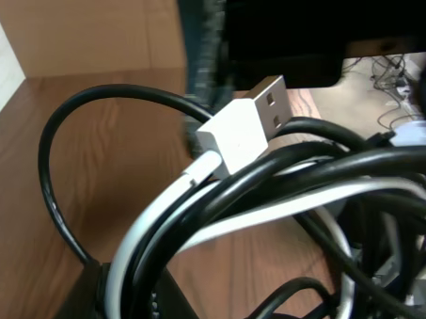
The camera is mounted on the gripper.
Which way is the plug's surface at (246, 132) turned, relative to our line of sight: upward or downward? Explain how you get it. Normal (right, down, forward): (0.61, -0.08, -0.78)
Result: Up.
